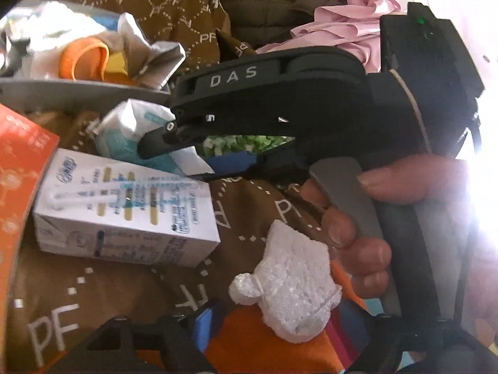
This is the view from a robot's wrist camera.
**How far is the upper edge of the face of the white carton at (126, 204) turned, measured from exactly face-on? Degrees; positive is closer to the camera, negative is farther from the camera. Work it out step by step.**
Normal (right, down, forward): x=0.56, y=-0.63, z=-0.54
Result: -39

